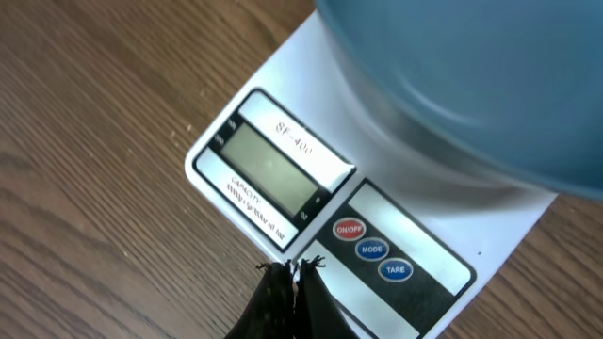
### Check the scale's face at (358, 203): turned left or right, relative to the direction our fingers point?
left

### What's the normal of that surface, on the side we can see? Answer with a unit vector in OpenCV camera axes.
[-0.12, -0.07, -0.99]

